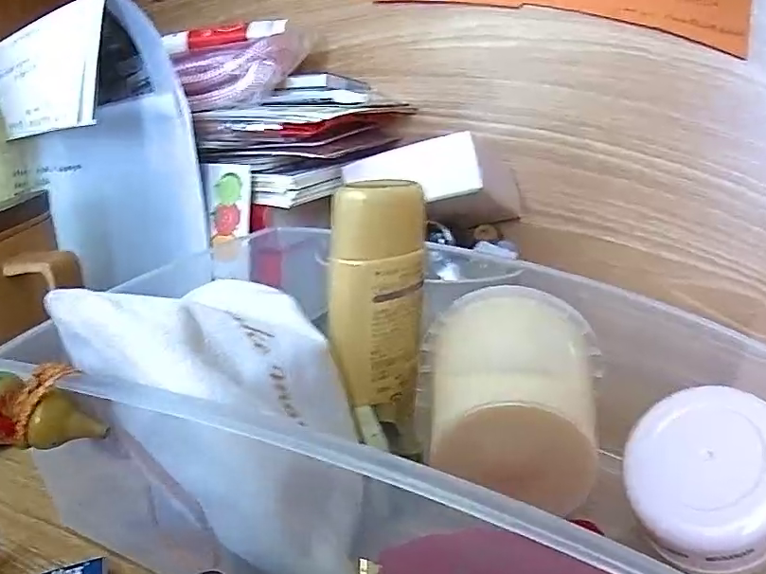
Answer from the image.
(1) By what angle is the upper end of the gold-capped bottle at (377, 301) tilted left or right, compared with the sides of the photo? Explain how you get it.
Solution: Ends: upper (378, 179); lower (377, 426)
Result: 0 degrees
